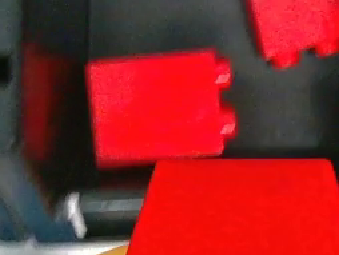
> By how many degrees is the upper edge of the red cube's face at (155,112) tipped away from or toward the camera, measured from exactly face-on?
6 degrees toward
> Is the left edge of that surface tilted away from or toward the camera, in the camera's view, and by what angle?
2 degrees away
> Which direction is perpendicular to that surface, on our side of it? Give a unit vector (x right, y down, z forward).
(-0.01, 0.13, -0.99)
